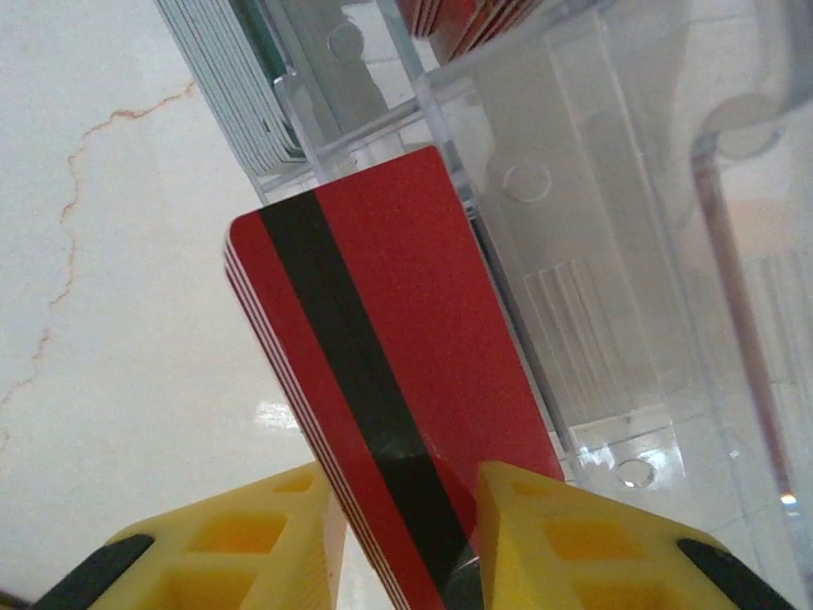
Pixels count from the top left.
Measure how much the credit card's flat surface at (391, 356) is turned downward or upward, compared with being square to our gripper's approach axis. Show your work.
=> Normal (right, down, forward): x=0.40, y=0.04, z=-0.91
Fingers: x=0.01, y=-0.45, z=0.89
Result: upward by 24°
